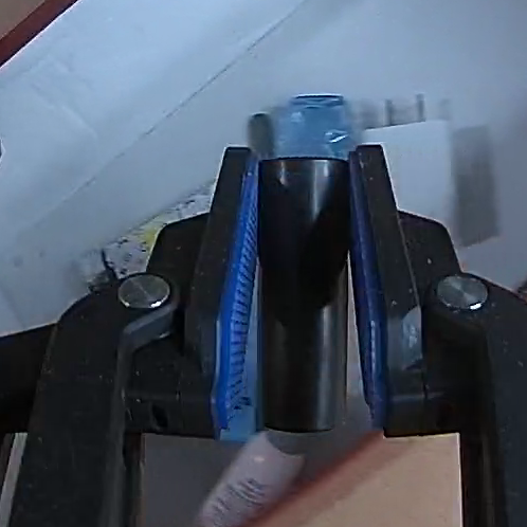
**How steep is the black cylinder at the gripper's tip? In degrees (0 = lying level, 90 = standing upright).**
20°.

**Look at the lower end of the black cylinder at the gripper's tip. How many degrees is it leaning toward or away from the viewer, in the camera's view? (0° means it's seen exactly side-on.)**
Away from the viewer by 11°.

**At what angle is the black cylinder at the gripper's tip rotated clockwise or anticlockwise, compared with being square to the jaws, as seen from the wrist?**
Clockwise by 1°.

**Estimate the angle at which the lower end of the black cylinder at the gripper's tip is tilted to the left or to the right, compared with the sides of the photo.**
To the left by 1°.

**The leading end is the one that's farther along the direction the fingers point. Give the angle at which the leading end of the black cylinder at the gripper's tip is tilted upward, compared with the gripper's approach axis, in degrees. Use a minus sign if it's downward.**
59

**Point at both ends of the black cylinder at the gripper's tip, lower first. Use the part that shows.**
(300, 432) and (303, 158)

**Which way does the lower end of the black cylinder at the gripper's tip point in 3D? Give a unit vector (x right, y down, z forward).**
x=-0.02, y=0.99, z=0.13

